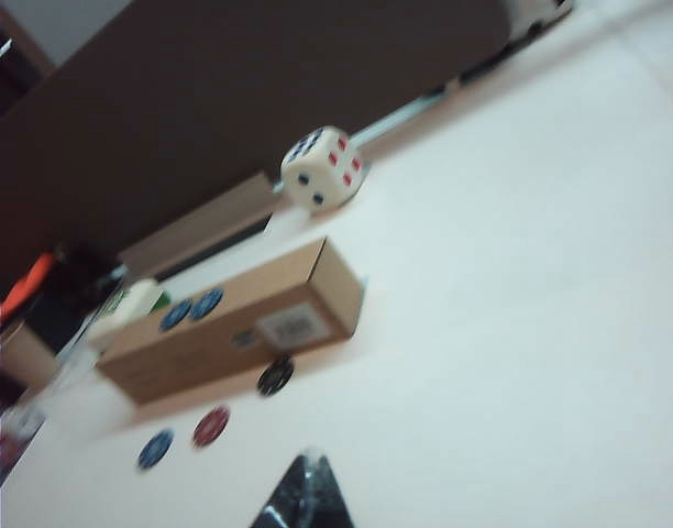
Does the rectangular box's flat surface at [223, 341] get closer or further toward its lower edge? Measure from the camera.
further
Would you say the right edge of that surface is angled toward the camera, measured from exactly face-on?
yes
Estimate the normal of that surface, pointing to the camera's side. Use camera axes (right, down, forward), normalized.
[-0.23, 0.58, -0.78]
